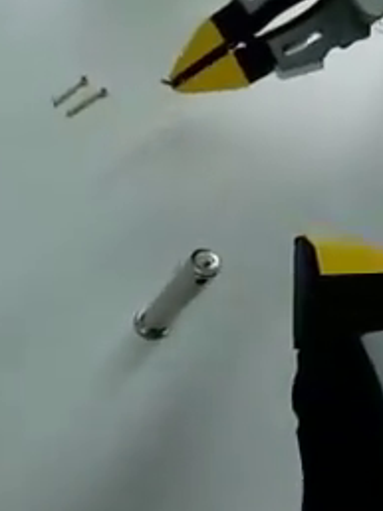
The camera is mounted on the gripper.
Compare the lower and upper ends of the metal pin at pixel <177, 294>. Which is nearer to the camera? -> upper
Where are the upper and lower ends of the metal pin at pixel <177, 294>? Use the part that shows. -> <213, 251> and <140, 336>
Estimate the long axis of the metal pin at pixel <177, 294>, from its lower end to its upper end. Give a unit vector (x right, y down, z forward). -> x=0.40, y=-0.56, z=-0.73
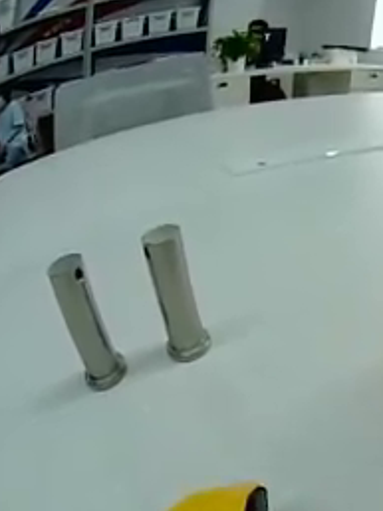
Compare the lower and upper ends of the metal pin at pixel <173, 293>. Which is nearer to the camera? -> upper
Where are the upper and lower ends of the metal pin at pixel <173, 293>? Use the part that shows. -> <159, 226> and <193, 360>
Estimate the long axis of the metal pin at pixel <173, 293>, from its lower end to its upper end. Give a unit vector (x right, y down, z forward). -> x=-0.20, y=-0.88, z=-0.43
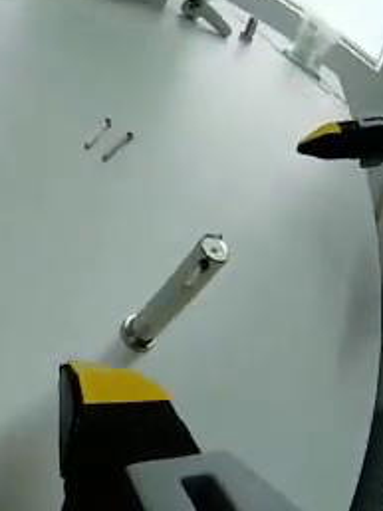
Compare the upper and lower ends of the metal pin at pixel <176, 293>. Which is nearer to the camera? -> upper
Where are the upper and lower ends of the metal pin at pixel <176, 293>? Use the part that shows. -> <222, 240> and <126, 343>
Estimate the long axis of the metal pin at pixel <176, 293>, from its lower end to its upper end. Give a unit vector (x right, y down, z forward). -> x=0.53, y=-0.61, z=-0.59
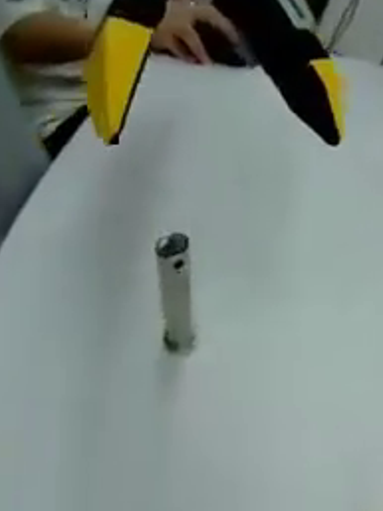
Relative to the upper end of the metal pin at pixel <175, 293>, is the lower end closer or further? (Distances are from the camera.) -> further
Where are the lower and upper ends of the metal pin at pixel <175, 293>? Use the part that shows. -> <182, 354> and <171, 233>
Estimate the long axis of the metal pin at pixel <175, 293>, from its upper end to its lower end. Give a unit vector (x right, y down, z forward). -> x=0.03, y=0.71, z=0.71
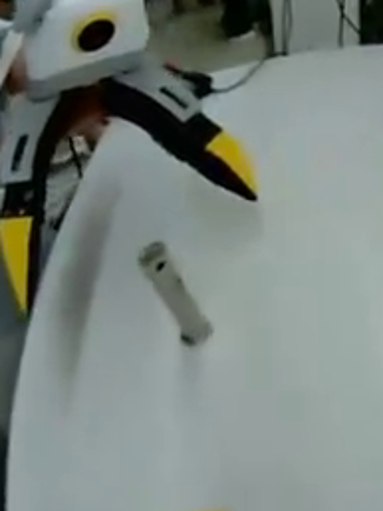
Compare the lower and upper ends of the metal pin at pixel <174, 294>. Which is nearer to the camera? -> upper
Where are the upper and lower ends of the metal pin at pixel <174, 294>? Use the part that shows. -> <147, 247> and <203, 340>
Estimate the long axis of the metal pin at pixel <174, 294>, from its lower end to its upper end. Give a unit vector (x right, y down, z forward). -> x=-0.36, y=-0.70, z=-0.62
